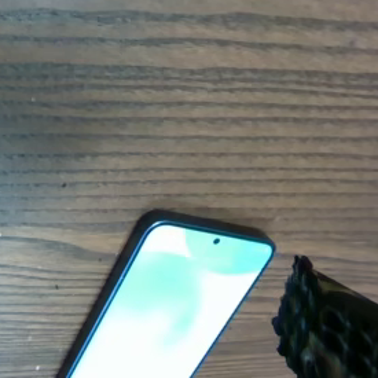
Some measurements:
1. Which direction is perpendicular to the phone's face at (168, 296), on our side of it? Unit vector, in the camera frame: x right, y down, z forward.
[0.43, 0.53, -0.73]
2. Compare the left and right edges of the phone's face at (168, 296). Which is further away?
right
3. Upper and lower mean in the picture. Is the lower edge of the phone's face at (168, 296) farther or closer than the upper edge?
farther
